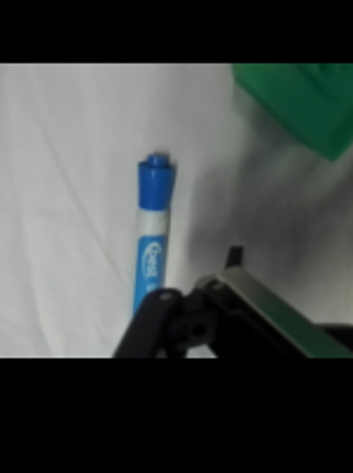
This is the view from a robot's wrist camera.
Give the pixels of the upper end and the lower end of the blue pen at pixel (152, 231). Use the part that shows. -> (157, 155) and (147, 311)
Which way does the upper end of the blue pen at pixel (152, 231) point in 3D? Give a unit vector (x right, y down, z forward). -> x=0.07, y=-0.92, z=-0.38
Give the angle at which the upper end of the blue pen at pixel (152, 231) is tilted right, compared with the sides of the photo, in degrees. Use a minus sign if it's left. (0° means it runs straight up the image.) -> 4
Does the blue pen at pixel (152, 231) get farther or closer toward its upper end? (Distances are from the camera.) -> Closer
